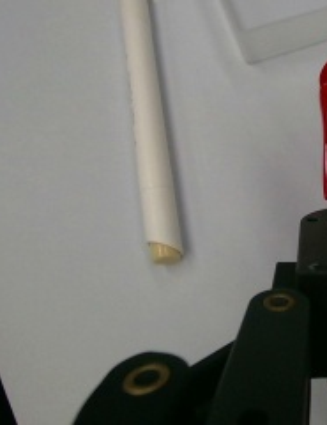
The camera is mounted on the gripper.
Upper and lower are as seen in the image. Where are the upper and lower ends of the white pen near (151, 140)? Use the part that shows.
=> (133, 0) and (167, 263)
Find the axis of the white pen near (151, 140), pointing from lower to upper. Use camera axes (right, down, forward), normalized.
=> x=-0.11, y=-0.89, z=0.45
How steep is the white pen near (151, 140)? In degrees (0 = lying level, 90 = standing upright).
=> 2 deg
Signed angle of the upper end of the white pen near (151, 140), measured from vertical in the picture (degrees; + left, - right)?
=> 7
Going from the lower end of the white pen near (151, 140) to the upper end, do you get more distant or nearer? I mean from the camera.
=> More distant
